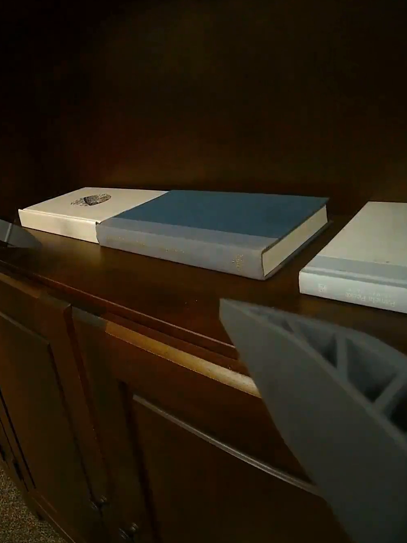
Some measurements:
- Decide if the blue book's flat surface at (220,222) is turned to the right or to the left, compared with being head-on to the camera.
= to the left
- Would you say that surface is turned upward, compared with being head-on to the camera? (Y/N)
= Y
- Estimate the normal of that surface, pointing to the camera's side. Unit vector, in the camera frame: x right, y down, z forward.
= x=-0.12, y=-0.90, z=-0.43
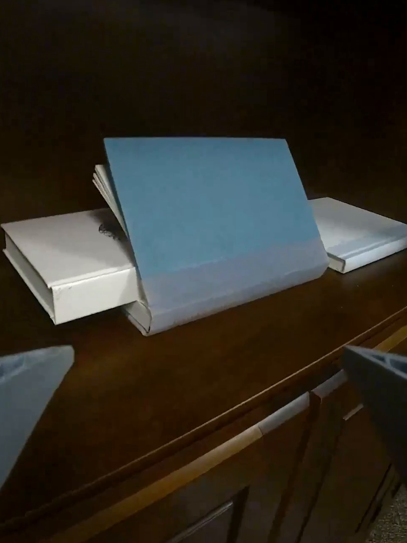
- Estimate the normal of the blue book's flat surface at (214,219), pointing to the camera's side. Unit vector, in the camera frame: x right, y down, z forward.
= x=0.55, y=-0.23, z=-0.81
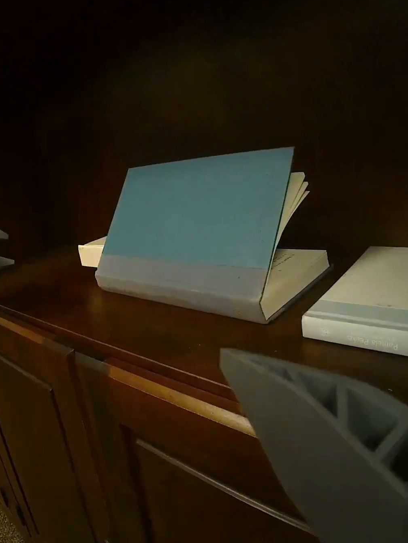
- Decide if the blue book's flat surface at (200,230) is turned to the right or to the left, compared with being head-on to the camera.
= to the left
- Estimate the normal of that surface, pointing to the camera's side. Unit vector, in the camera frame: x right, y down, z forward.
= x=-0.54, y=-0.32, z=-0.78
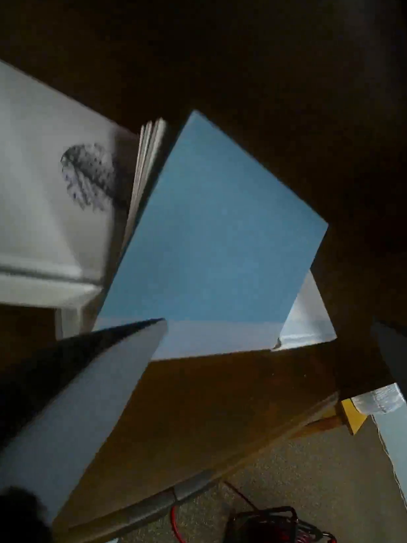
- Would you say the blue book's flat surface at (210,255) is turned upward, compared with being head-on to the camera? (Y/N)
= N
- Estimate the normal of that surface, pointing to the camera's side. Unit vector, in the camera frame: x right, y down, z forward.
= x=0.65, y=0.43, z=-0.63
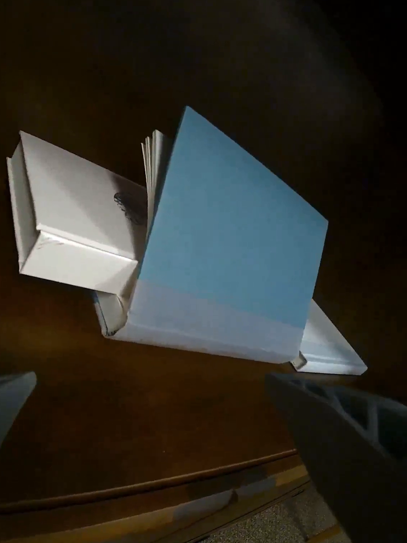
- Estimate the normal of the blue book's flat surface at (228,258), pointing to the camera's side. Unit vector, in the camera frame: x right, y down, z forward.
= x=0.72, y=0.10, z=-0.68
